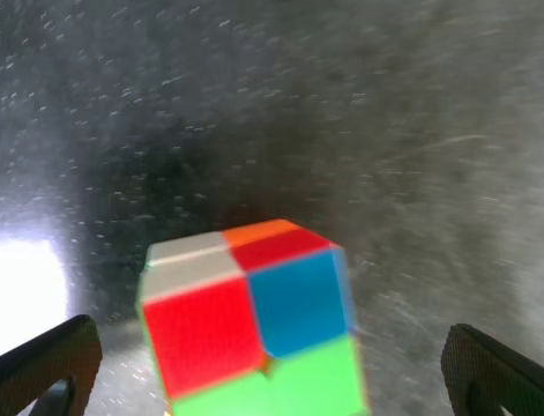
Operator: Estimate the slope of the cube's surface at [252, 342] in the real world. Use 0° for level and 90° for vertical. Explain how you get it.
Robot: Normal (right, down, forward): [0.30, 0.06, -0.95]
Up: [0.27, 0.10, -0.96]
Result: 3 degrees
